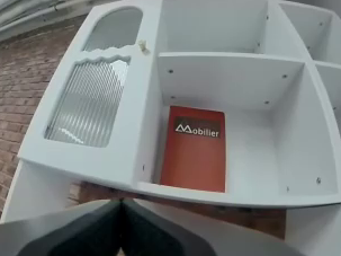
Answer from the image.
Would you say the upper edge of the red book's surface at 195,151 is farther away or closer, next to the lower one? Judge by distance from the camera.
farther away
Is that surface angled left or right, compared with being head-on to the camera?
right
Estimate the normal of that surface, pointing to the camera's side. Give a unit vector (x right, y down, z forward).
(0.10, -0.39, -0.91)
